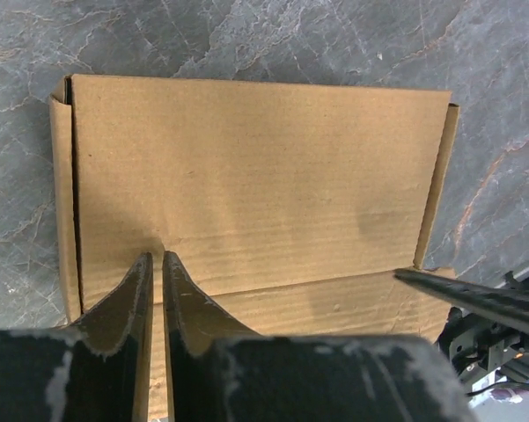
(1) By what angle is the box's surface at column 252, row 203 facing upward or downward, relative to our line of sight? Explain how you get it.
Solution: Normal (right, down, forward): [0.52, 0.27, -0.81]
Result: 17 deg down
